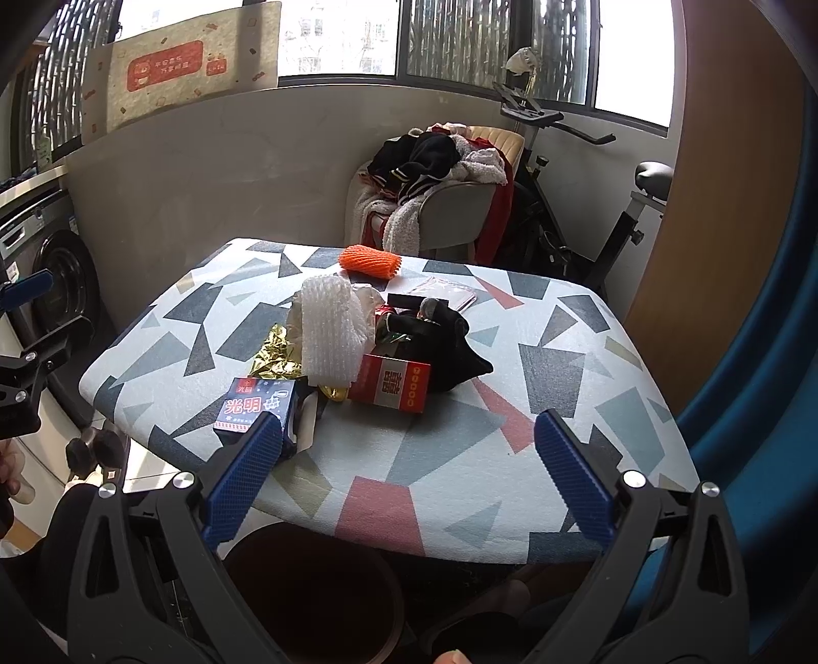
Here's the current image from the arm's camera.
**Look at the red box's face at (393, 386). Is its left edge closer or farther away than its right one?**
farther away

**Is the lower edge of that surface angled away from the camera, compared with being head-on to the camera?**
no

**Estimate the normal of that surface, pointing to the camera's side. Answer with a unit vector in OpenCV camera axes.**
[-0.10, -0.31, -0.95]

